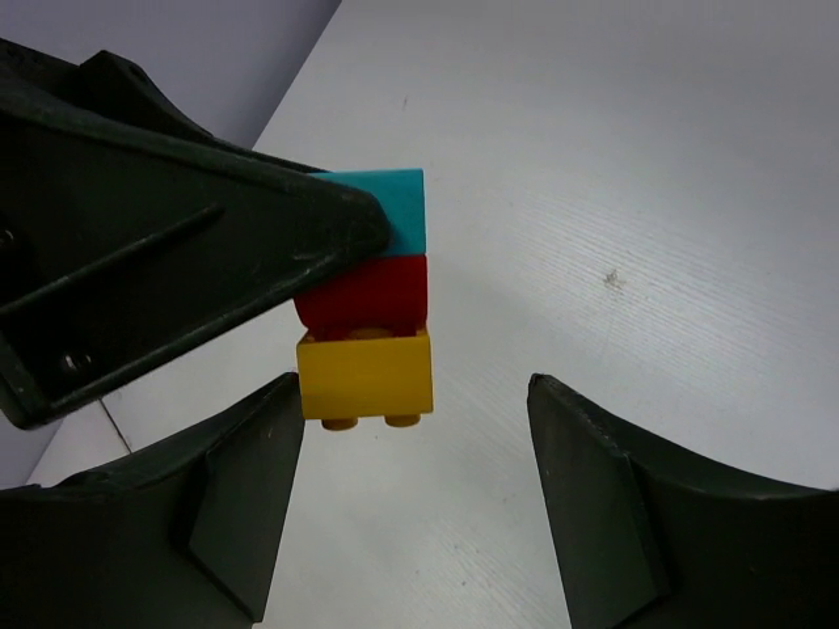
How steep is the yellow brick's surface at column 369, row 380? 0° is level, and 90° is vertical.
42 deg
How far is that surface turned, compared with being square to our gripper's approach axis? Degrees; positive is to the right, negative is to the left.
0
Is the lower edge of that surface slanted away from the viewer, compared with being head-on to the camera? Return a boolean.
True
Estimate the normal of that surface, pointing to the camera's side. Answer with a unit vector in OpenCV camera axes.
x=-0.01, y=0.25, z=-0.97
